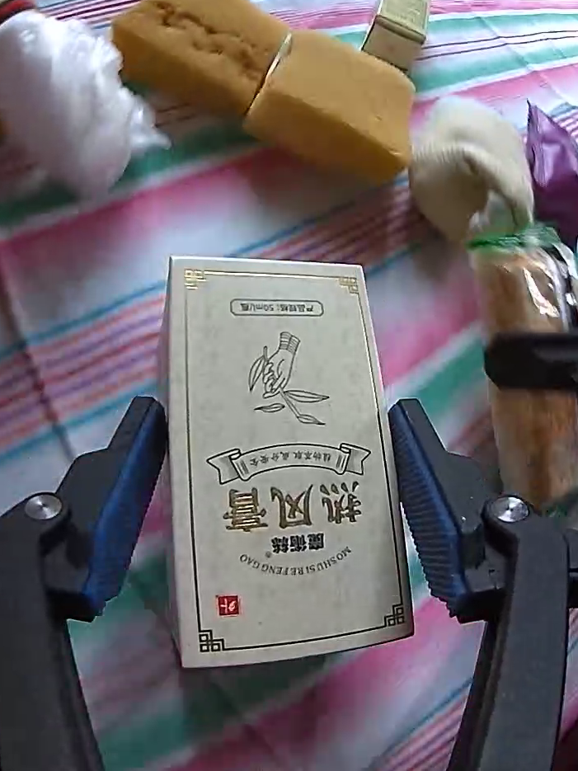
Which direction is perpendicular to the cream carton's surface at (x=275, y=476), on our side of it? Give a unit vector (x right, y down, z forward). [0.28, -0.32, -0.91]
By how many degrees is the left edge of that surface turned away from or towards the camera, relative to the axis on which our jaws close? Towards the camera by 14 deg.
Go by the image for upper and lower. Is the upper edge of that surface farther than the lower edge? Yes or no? Yes.
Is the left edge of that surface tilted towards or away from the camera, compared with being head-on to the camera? Towards the camera.
